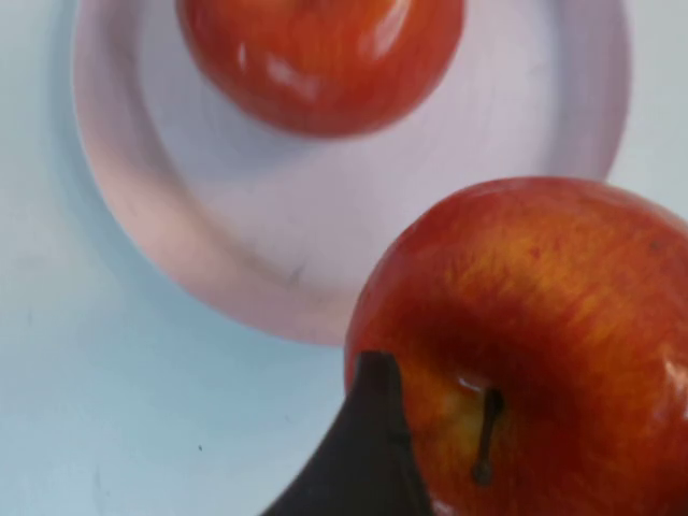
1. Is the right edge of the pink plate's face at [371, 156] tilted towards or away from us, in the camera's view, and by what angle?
9 deg towards
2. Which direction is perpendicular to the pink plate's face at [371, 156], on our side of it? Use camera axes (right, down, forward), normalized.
(-0.19, 0.20, -0.96)
